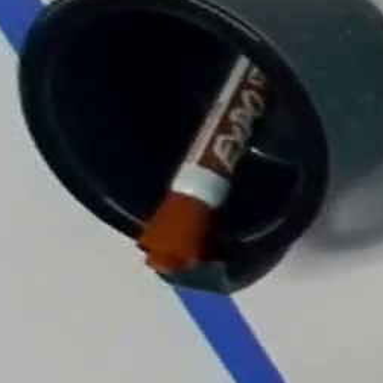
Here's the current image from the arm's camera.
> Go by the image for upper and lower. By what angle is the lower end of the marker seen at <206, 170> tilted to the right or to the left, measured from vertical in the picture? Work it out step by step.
Ends: lower <155, 277>; upper <257, 64>
Result: Left by 25 degrees.
